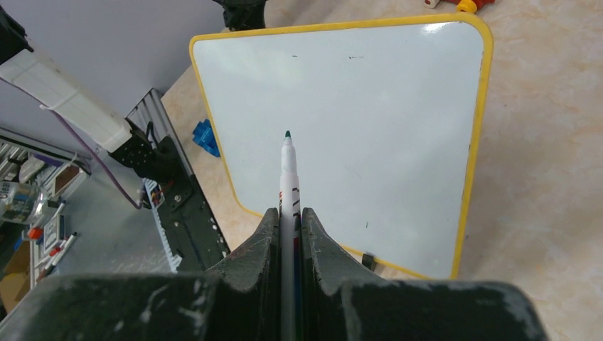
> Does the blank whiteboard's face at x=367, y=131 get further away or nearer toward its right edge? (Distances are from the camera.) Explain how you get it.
Normal (right, down, forward): [-0.58, 0.48, -0.65]
Result: nearer
